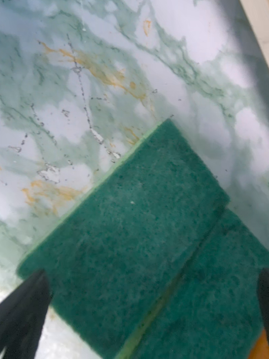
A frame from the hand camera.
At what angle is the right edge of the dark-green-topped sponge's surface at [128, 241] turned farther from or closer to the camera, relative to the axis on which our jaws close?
19° farther
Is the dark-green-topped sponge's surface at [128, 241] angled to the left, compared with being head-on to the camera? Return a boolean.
False
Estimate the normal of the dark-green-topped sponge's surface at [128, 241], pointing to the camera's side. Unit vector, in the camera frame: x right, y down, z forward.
x=0.25, y=0.01, z=-0.97
